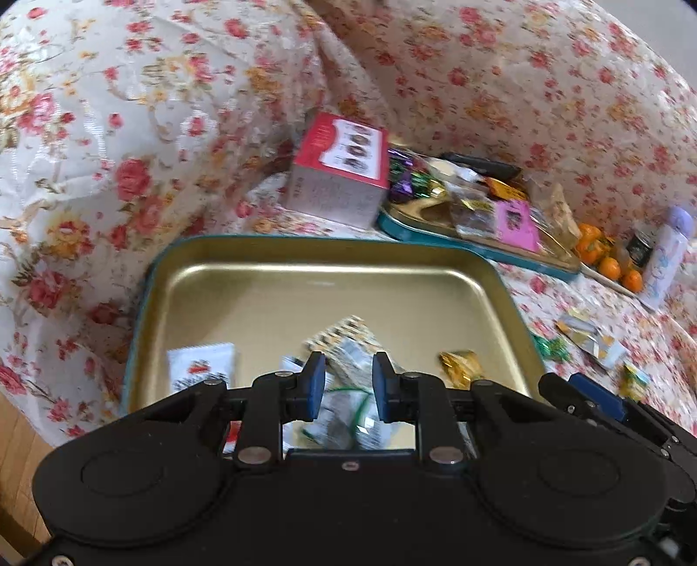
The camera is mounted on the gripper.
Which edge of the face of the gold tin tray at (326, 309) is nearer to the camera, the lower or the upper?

the lower edge

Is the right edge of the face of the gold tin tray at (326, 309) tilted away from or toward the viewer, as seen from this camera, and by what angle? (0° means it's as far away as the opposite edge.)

away from the viewer by 11 degrees

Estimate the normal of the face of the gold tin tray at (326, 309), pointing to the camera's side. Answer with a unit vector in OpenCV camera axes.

x=0.21, y=-0.64, z=-0.74

